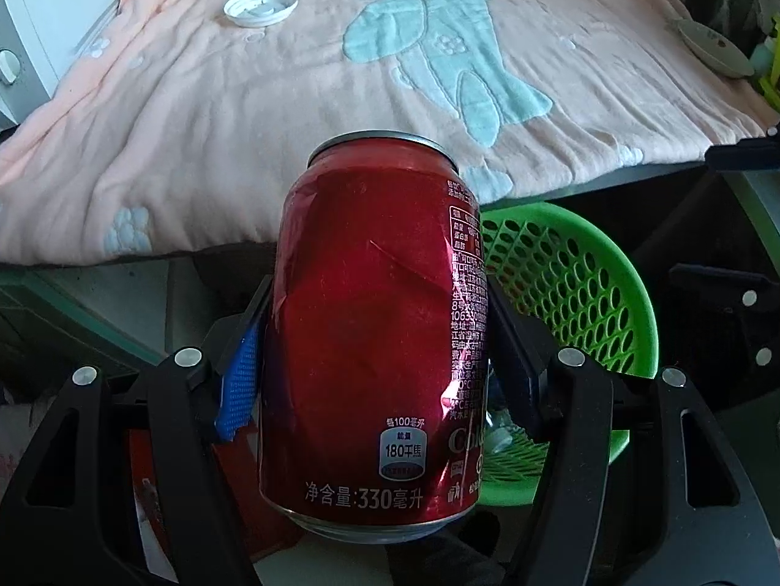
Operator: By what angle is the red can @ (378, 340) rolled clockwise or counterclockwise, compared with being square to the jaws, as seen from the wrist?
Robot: 6 deg clockwise
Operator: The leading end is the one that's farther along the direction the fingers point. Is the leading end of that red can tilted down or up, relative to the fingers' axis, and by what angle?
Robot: 47 deg up
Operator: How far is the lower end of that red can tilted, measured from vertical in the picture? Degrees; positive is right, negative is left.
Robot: -5
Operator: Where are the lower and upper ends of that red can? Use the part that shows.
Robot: (360, 542) and (394, 132)
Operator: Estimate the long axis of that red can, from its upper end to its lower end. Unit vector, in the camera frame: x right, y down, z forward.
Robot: [-0.07, 0.98, -0.20]
